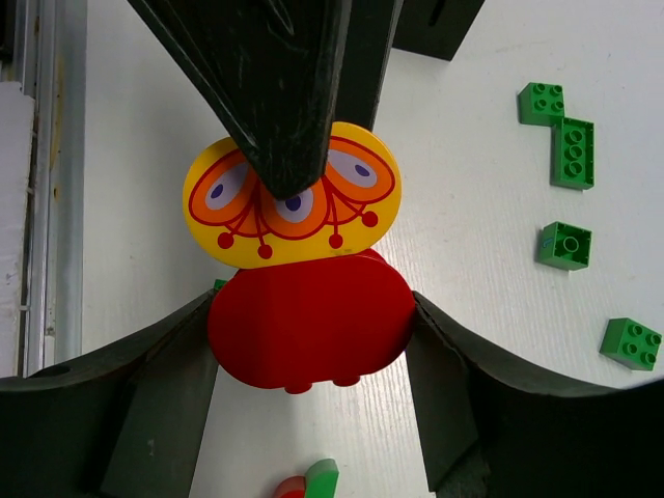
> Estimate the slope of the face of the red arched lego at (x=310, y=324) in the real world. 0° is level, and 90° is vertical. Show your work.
Normal (right, down, forward): x=0.06, y=0.19, z=-0.98
Up: x=0.09, y=-0.24, z=-0.97
Result: 25°
